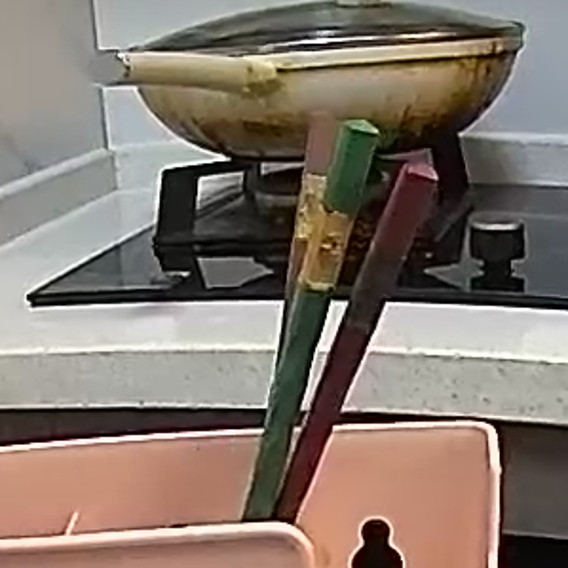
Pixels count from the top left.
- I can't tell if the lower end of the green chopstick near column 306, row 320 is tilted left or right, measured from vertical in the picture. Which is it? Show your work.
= Ends: lower column 255, row 522; upper column 361, row 119
Result: left
